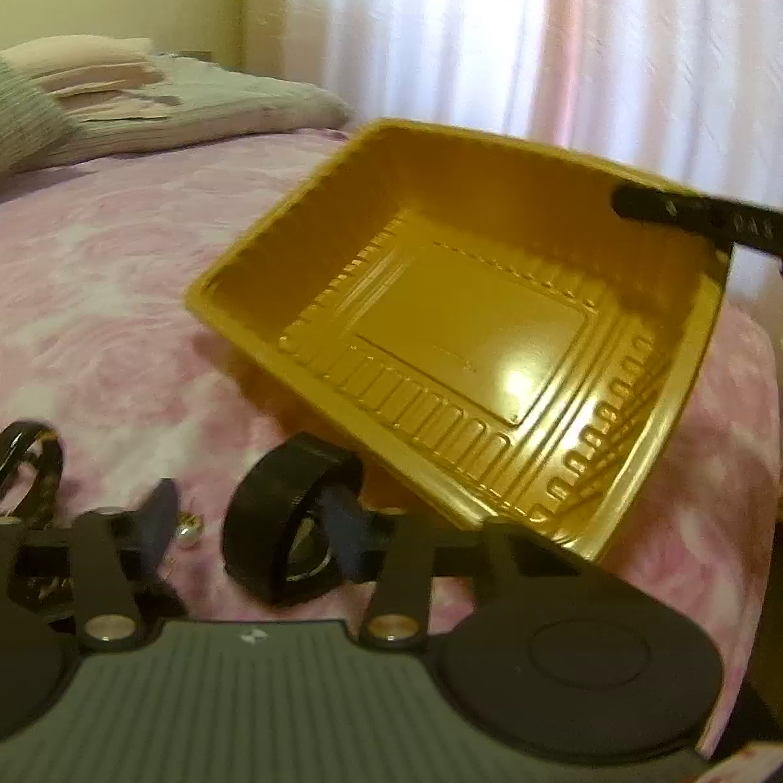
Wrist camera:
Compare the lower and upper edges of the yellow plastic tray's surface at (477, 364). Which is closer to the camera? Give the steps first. Normal (right, down, forward): (-0.25, -0.52, -0.81)
Result: lower
